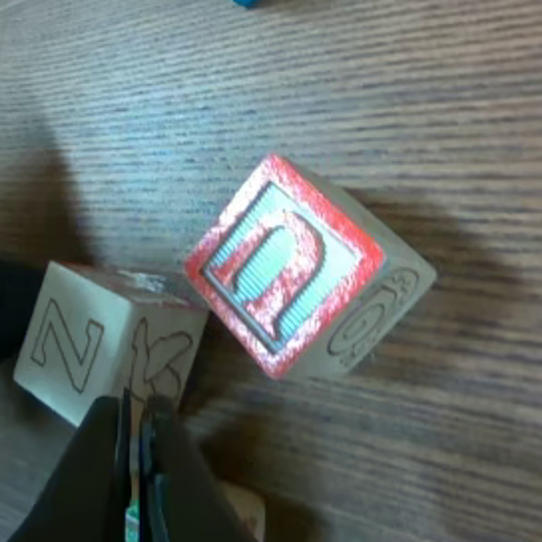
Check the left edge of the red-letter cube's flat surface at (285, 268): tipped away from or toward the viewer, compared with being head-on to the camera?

away from the viewer

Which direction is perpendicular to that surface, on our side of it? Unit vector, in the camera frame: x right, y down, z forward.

[-0.48, -0.08, -0.88]

